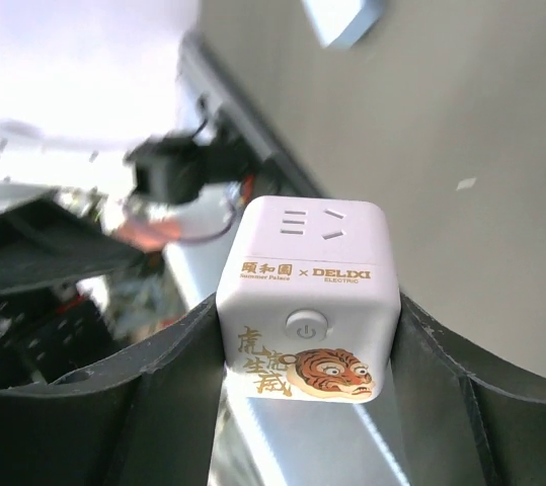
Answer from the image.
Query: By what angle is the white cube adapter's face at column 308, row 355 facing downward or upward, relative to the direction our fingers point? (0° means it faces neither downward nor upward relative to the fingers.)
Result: 19° up
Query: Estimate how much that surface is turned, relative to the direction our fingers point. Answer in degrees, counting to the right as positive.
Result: -2
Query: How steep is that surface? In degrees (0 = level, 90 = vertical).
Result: 54°
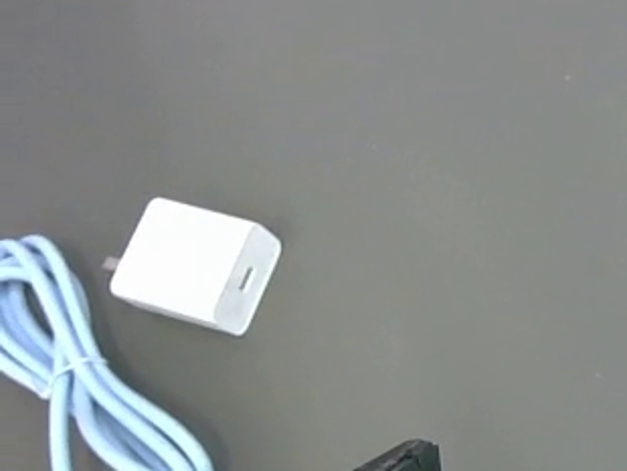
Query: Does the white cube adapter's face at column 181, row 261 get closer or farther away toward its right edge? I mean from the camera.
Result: Closer
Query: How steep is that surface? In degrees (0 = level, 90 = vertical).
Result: 2°
